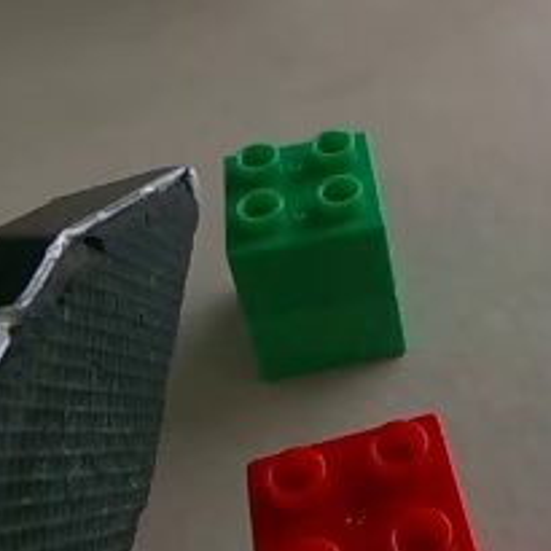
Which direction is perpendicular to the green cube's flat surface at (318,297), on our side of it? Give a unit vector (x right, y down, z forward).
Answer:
(0.03, 0.65, -0.76)
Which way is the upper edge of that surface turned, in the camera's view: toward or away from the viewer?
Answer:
Toward.
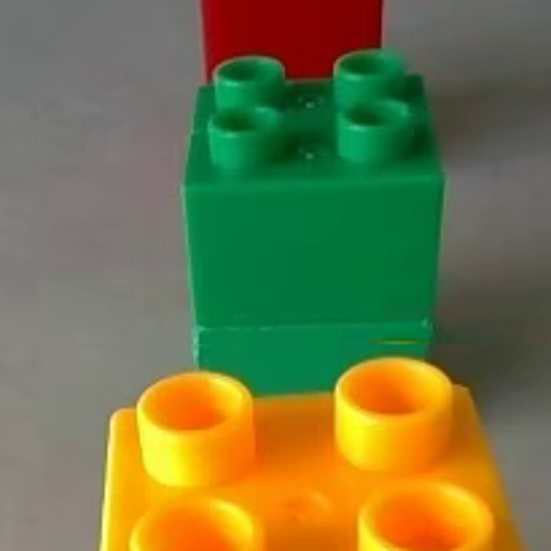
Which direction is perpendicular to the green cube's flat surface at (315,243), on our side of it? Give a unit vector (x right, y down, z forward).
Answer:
(0.05, 0.50, -0.86)
